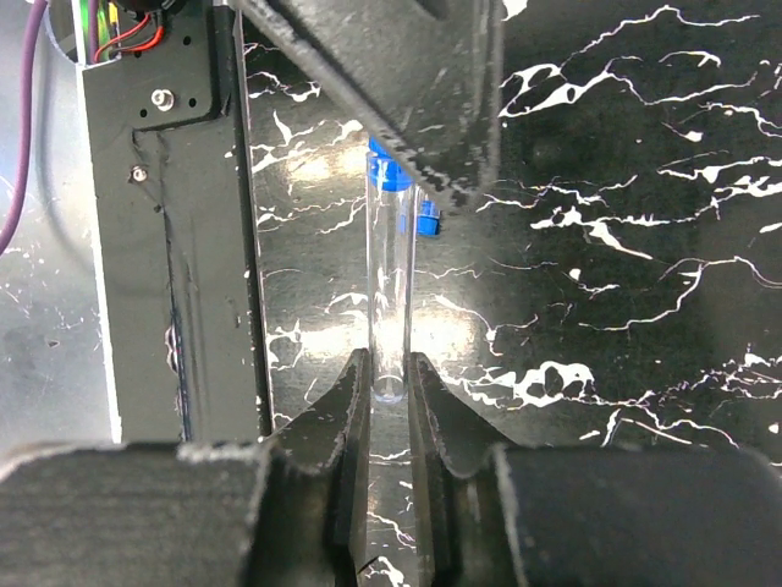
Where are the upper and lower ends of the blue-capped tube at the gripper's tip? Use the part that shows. (393, 138) and (389, 402)
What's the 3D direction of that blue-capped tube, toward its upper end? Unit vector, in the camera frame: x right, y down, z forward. [0.01, -0.88, -0.48]
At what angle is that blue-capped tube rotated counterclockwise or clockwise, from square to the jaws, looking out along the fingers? 2 degrees CW
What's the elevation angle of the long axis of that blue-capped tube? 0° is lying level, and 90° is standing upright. 24 degrees
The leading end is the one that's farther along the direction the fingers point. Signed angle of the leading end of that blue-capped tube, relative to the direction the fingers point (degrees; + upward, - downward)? 69
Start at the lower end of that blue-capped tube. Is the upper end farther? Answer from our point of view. nope
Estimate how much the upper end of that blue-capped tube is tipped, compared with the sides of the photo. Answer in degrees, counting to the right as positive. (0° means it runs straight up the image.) 1
